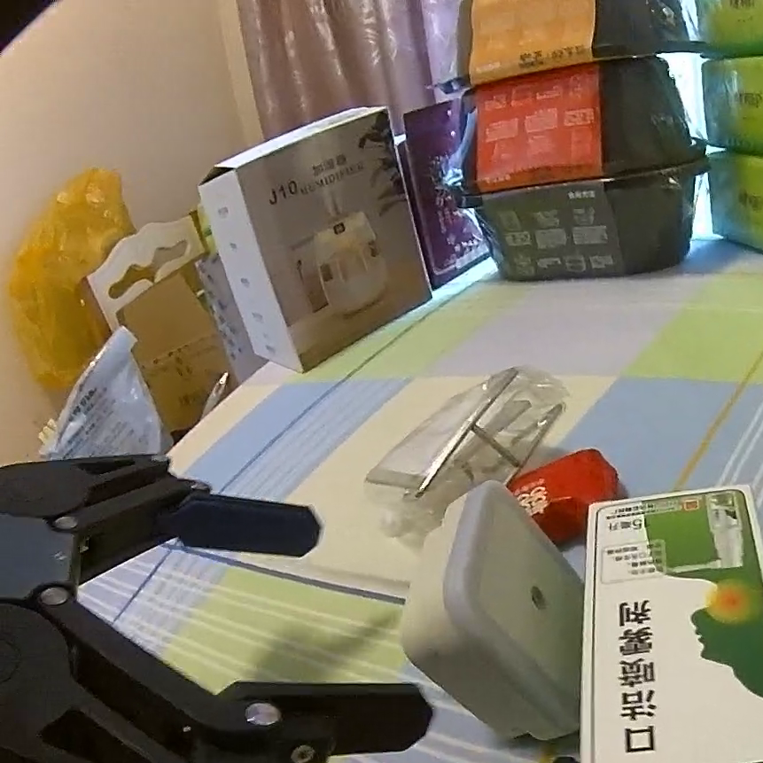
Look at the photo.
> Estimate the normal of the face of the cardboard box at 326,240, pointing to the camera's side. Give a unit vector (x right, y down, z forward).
(0.47, 0.18, -0.86)
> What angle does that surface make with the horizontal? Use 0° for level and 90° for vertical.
89 deg.
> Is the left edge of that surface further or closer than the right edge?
Closer.
